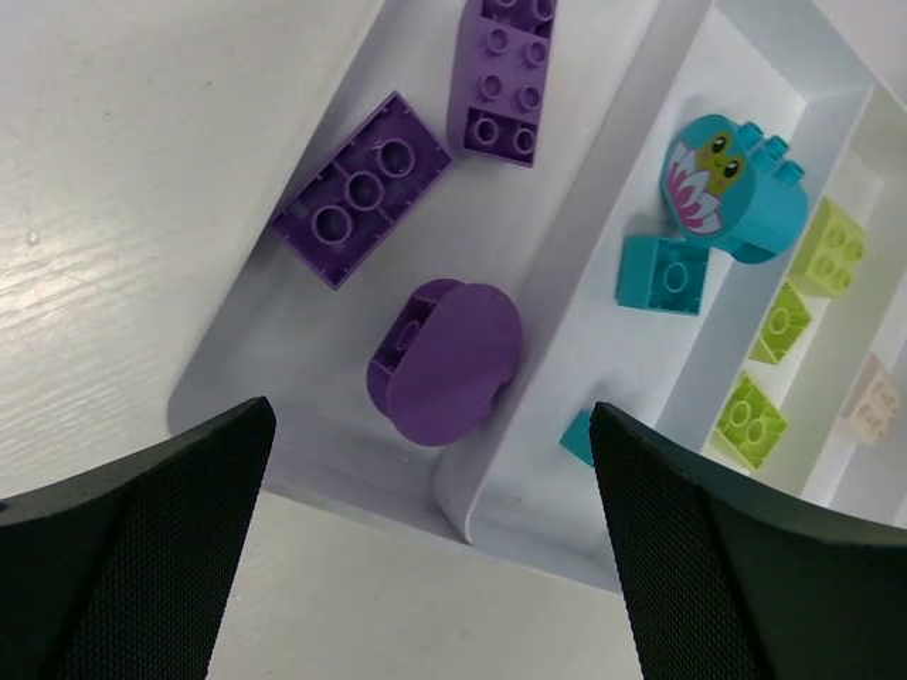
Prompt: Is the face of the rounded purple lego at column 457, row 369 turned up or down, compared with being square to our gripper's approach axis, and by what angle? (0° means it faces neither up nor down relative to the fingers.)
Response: Up by 41°

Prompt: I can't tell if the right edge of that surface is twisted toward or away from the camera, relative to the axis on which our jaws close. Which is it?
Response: Away from the camera

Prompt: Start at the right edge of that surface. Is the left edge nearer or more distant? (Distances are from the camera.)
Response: Nearer

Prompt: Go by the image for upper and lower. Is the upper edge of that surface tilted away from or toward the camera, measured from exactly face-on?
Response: Toward the camera

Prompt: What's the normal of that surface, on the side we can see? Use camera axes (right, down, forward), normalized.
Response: [0.32, 0.16, -0.93]

